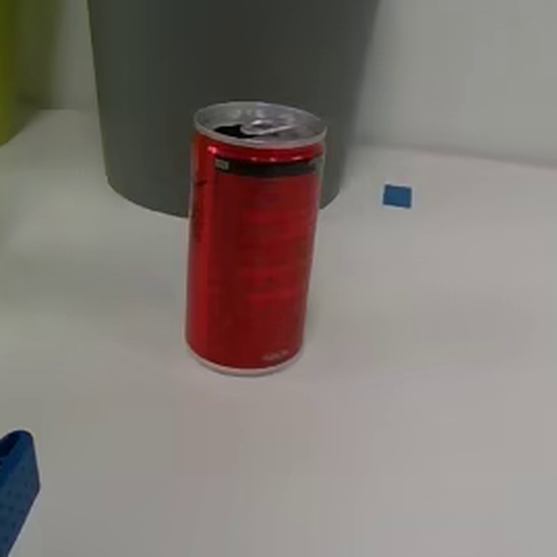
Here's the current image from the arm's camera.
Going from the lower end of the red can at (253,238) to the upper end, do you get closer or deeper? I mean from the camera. Closer.
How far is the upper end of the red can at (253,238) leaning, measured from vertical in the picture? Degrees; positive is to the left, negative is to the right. -5
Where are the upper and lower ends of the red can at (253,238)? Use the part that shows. (264,104) and (241,373)
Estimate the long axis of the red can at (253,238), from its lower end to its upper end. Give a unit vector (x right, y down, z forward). x=0.09, y=-0.88, z=-0.47
